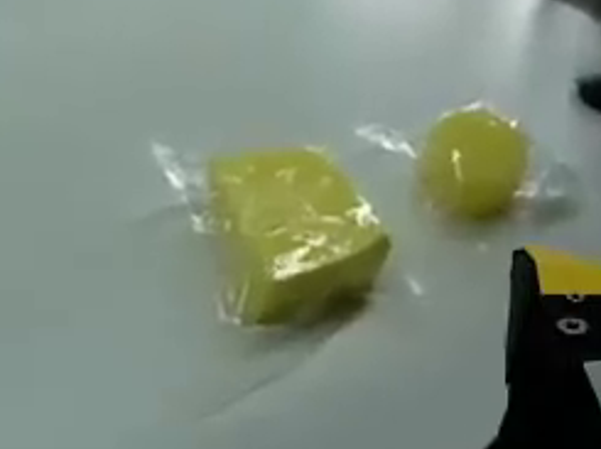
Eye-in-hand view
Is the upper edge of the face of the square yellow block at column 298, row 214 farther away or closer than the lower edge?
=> farther away
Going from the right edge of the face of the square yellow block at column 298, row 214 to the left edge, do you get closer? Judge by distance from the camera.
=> yes
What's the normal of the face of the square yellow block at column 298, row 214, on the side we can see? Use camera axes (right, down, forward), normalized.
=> [0.22, -0.64, -0.73]
